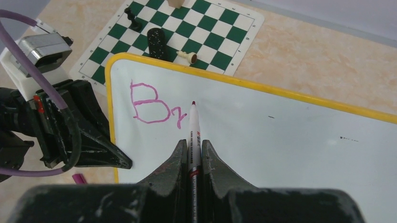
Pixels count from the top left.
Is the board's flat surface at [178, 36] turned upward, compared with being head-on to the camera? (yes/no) Yes
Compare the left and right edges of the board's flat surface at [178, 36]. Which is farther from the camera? Left
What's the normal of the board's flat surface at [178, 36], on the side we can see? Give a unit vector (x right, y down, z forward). x=-0.11, y=-0.31, z=-0.94
